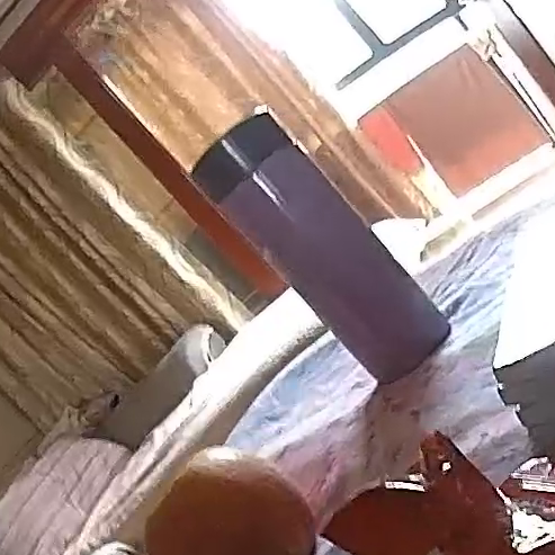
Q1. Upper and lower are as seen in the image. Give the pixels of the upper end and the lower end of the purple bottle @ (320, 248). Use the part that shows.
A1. (224, 134) and (417, 365)

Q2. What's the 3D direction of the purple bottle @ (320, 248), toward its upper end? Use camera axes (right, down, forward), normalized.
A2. [-0.65, -0.76, 0.01]

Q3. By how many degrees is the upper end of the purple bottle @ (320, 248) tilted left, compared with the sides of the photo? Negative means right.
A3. 40

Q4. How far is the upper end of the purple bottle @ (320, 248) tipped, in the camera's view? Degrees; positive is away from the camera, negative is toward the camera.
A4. 0

